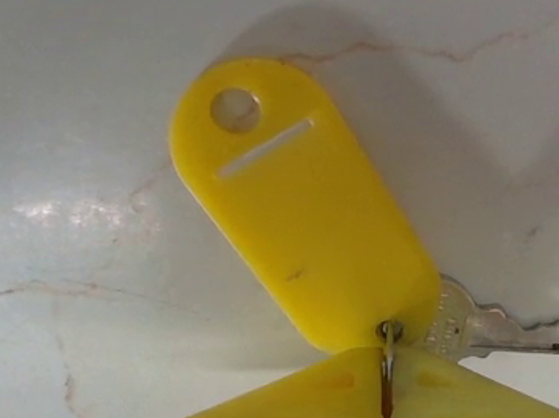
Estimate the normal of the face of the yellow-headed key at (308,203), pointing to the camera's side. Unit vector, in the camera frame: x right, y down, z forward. (-0.05, 0.42, -0.90)
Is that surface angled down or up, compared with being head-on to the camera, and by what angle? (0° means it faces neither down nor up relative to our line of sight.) 25° down.
